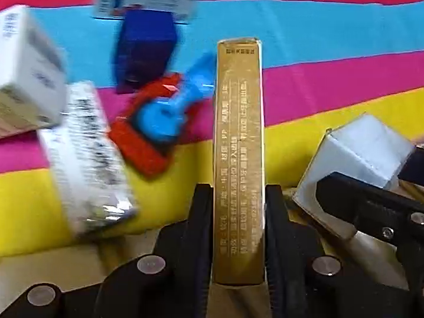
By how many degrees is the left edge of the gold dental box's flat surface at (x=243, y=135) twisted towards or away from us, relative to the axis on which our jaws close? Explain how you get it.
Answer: Normal (right, down, forward): [-0.08, -0.20, -0.98]
Line between the fingertips: [1.00, 0.01, -0.05]
Result: Away by 2 degrees
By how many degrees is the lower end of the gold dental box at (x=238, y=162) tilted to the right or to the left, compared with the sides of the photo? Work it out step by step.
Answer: Ends: lower (x=239, y=286); upper (x=238, y=38)
Result: 0 degrees
